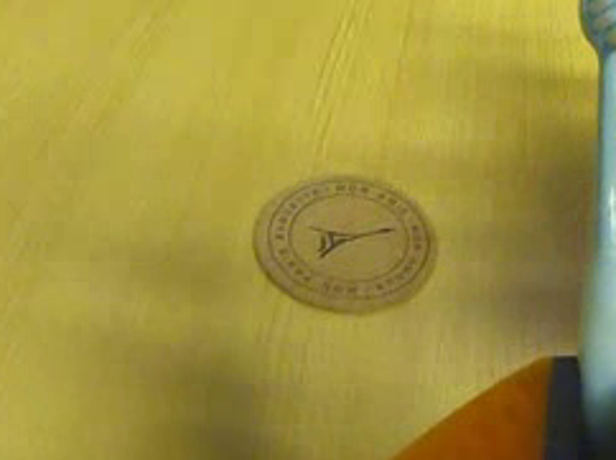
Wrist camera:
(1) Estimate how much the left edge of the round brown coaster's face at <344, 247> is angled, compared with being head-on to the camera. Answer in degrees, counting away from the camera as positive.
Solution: -3
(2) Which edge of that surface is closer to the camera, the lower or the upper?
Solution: the lower edge
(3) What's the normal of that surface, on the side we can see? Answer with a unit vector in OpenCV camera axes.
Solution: x=0.01, y=-0.61, z=-0.79
